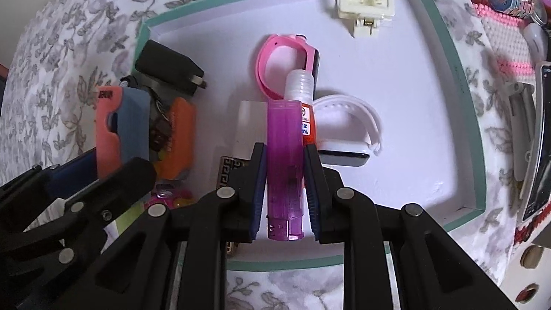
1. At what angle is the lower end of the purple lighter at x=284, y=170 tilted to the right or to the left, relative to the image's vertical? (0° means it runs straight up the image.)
Right by 1 degree
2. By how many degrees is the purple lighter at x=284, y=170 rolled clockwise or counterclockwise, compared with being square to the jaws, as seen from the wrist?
CCW by 1 degree
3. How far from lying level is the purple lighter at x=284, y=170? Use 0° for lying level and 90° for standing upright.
3 degrees
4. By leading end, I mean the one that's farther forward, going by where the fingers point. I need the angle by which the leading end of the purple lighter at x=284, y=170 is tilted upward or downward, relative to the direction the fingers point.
Up by 60 degrees
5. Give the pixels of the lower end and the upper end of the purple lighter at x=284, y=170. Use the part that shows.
x=286, y=240 and x=283, y=99
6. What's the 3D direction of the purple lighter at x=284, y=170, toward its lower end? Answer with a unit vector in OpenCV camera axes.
x=0.02, y=1.00, z=0.02
